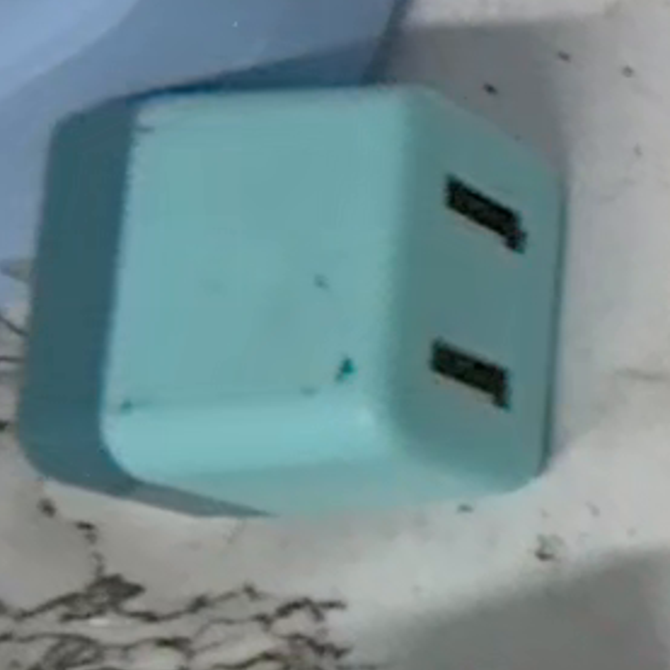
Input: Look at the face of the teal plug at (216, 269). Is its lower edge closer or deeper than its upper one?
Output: closer
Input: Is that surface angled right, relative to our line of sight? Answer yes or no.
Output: no
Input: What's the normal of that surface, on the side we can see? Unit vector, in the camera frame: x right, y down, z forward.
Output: x=-0.66, y=-0.27, z=-0.71
